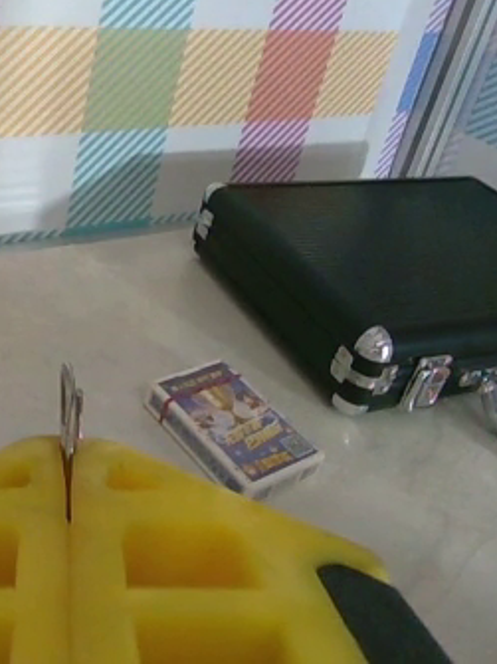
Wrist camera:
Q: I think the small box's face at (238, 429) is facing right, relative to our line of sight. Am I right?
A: Yes
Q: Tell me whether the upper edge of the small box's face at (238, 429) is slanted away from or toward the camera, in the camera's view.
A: Away from the camera
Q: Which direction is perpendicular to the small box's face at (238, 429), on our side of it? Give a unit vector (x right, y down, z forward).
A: x=0.27, y=-0.78, z=-0.57
